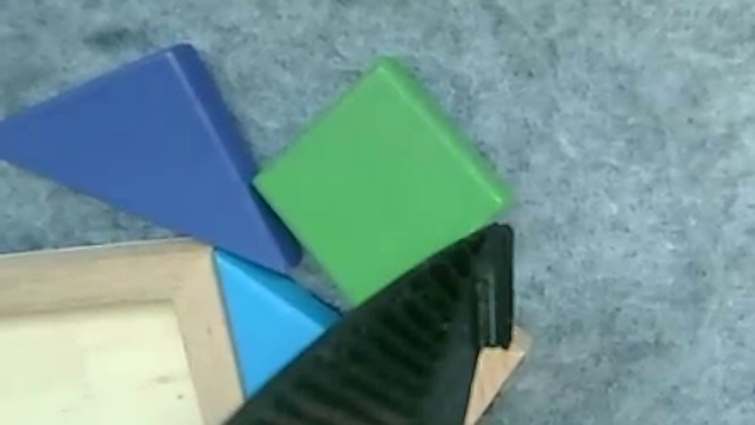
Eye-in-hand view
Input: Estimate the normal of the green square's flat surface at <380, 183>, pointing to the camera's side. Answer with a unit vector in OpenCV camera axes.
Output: (-0.37, 0.18, -0.91)
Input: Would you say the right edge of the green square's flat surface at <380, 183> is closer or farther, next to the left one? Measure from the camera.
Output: closer
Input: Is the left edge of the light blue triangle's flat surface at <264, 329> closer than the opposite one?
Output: no
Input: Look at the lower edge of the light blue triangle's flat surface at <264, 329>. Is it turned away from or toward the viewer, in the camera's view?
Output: away
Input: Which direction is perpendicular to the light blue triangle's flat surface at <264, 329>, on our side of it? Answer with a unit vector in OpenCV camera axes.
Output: (-0.28, 0.35, -0.89)
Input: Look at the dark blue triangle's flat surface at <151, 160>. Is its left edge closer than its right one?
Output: no
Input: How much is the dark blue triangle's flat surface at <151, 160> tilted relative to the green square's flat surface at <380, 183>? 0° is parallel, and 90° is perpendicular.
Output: 11°
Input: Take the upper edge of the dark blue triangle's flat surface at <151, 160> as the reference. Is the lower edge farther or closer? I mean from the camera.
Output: farther
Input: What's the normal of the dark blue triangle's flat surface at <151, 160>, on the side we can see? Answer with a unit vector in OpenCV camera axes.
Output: (-0.28, 0.35, -0.89)
